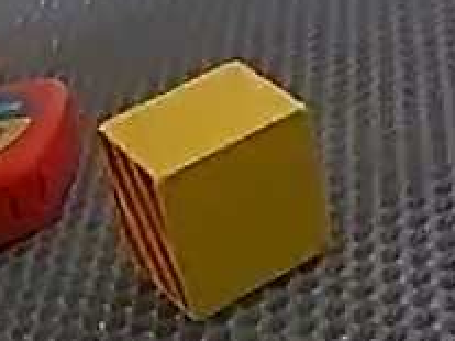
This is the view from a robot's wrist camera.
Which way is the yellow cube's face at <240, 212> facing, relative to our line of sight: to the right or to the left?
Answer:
right
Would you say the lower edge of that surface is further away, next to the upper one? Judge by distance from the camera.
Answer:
yep
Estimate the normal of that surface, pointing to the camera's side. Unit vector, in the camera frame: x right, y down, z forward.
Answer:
x=0.33, y=0.30, z=-0.90
